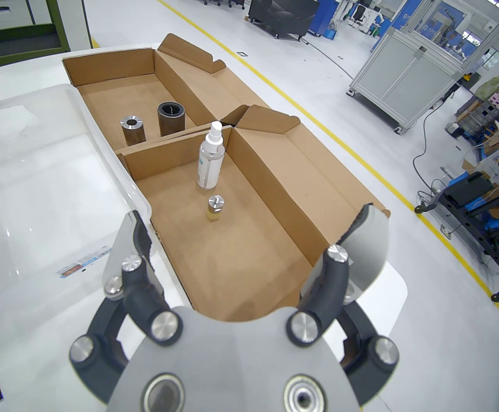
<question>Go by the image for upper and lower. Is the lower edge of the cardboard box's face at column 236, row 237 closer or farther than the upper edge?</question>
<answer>closer</answer>
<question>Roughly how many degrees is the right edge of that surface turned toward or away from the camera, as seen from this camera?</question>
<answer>away by 13°</answer>
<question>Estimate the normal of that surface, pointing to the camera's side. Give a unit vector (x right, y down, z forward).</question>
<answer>x=0.27, y=-0.46, z=-0.85</answer>
